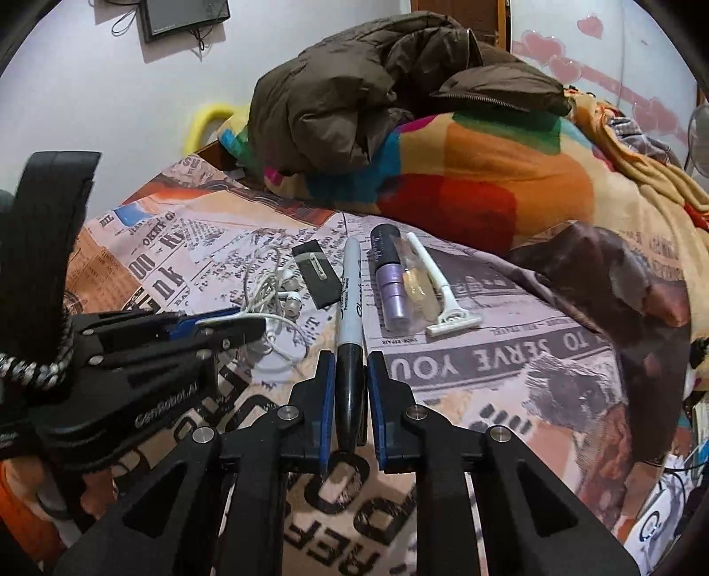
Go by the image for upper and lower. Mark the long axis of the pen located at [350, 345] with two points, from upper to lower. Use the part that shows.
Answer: [352, 237] and [348, 452]
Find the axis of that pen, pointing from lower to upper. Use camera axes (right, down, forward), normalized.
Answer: (0.00, -0.54, 0.84)
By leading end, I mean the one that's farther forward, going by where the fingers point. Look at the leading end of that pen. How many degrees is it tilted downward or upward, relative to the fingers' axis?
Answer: 19° up.
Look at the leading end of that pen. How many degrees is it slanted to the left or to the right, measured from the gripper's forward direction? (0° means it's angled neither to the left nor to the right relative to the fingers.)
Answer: 2° right.
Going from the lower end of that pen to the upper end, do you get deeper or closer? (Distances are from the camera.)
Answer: Deeper.
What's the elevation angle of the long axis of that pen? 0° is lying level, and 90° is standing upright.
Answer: 17°.
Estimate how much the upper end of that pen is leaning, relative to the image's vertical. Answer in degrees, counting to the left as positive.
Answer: -1
